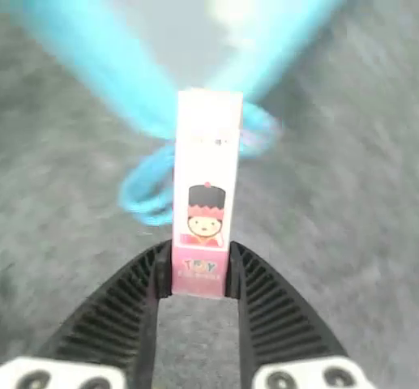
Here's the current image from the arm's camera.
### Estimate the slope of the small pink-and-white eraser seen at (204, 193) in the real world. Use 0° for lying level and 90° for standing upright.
7°

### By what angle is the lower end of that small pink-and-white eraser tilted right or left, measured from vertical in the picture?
Left by 4°

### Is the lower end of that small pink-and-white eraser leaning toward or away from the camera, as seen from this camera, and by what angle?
Away from the camera by 20°

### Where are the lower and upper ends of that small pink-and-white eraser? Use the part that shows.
(196, 296) and (211, 90)

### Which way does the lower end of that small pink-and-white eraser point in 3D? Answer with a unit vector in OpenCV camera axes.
x=-0.07, y=0.94, z=0.32

